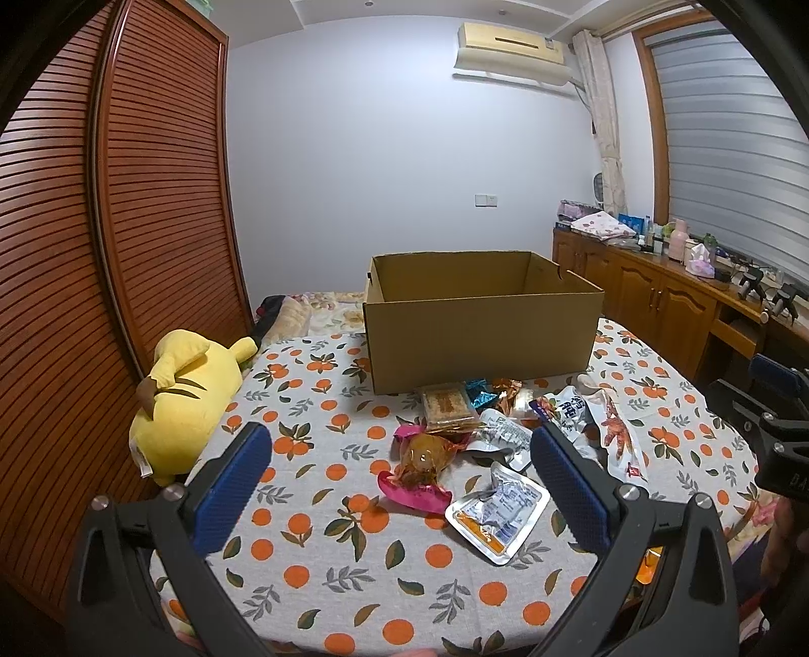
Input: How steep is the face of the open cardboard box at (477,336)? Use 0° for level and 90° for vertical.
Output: 87 degrees
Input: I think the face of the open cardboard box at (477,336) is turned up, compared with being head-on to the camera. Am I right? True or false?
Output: False
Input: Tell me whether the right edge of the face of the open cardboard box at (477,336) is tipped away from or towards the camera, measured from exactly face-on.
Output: Away from the camera
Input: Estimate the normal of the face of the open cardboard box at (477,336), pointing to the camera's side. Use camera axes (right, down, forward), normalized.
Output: [0.07, 0.47, -0.88]
